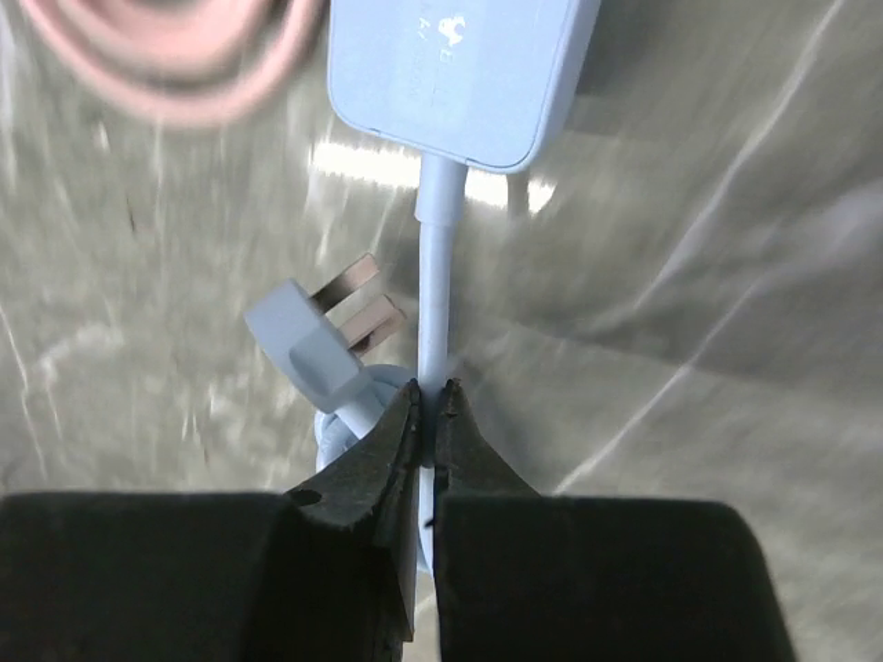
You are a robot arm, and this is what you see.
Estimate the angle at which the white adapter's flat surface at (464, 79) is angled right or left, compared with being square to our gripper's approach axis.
23 degrees left
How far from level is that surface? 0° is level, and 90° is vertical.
5 degrees
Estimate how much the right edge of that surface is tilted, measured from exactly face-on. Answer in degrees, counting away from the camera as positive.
-22
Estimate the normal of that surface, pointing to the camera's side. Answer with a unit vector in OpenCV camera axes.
(-0.40, 0.46, -0.79)
